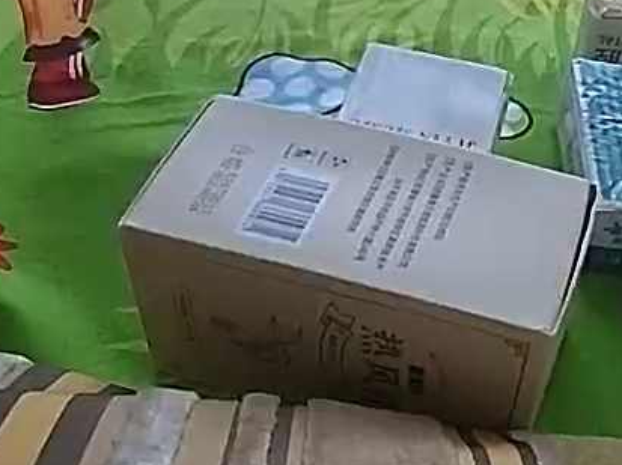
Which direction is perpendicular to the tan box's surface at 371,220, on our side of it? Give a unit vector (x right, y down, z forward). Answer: [-0.01, -0.71, -0.70]
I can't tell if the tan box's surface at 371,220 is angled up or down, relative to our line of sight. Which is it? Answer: Up
